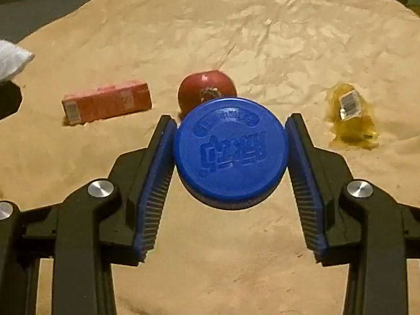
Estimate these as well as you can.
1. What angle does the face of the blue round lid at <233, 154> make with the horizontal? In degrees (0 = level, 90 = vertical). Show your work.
Normal (right, down, forward): [-0.08, -0.30, -0.95]
Up: [-0.06, -0.76, -0.65]
Result: 32 degrees
